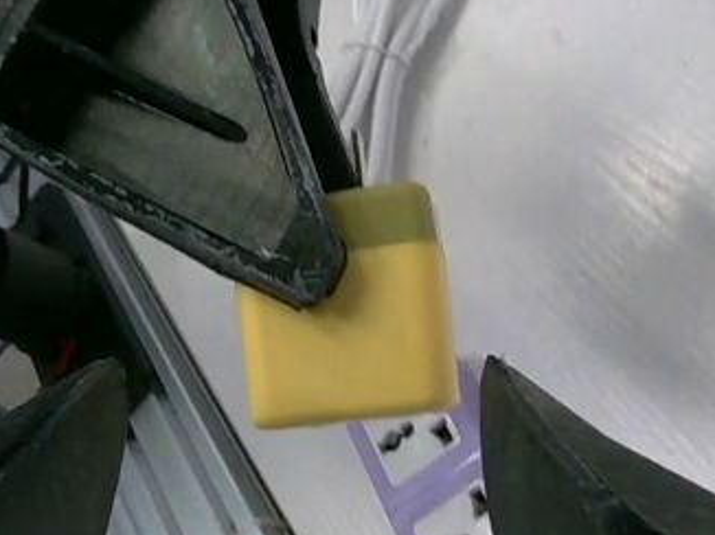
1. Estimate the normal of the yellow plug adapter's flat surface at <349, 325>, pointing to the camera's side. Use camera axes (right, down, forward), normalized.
(-0.16, -0.09, -0.98)
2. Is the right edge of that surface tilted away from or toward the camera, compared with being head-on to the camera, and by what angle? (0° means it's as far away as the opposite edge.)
10 degrees toward
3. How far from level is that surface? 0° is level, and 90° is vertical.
30 degrees
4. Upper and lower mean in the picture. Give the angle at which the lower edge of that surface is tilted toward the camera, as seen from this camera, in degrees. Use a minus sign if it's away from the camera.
1
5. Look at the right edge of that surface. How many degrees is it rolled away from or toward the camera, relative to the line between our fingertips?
11 degrees toward
